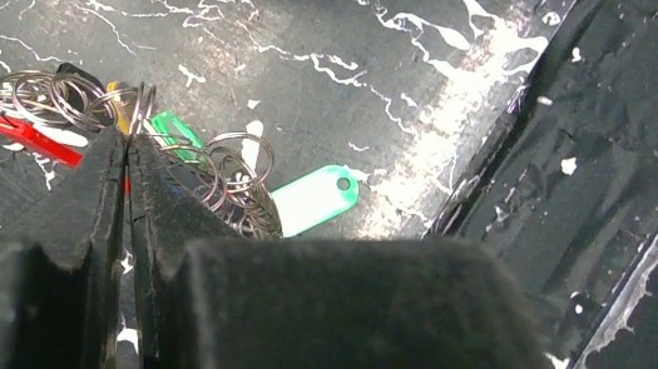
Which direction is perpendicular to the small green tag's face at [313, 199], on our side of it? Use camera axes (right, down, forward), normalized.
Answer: (0.11, -0.10, -0.99)
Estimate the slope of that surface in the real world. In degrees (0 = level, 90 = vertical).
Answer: 7 degrees
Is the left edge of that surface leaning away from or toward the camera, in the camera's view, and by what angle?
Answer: 5 degrees toward the camera
